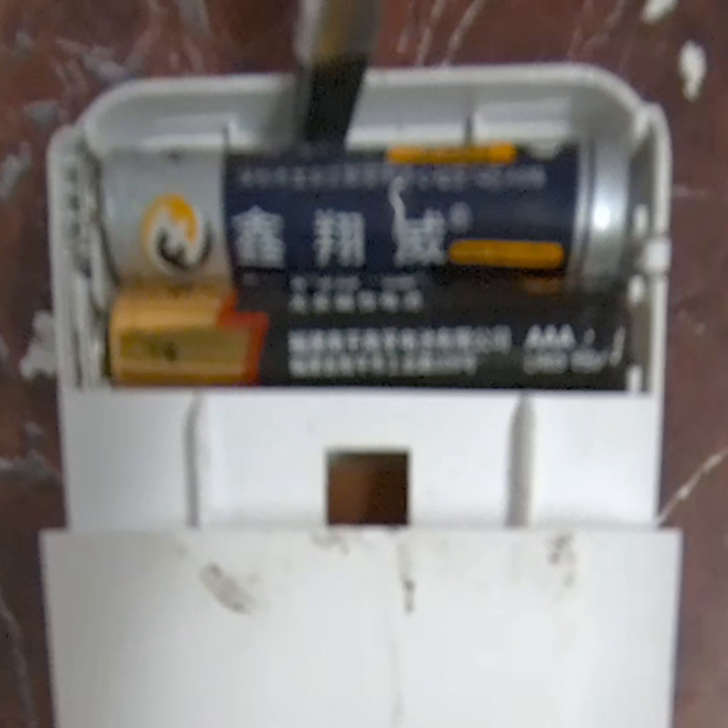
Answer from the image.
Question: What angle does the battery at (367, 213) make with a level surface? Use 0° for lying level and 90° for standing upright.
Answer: 4 deg

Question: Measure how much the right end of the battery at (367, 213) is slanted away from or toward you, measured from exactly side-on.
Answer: toward me by 2 deg

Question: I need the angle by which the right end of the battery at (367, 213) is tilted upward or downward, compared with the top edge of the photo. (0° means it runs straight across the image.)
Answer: upward by 1 deg

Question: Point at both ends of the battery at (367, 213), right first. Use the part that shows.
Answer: (631, 209) and (102, 218)

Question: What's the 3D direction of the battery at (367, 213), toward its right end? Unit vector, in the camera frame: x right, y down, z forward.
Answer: [1.00, -0.01, -0.04]

